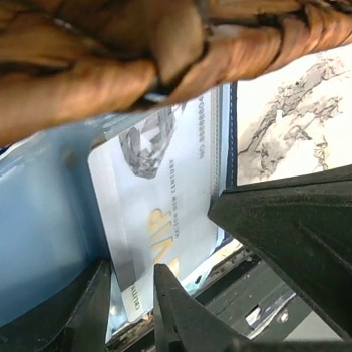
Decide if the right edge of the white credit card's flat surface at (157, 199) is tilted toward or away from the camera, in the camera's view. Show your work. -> Normal (right, down, forward): [0.71, 0.37, -0.59]
Result: Away from the camera
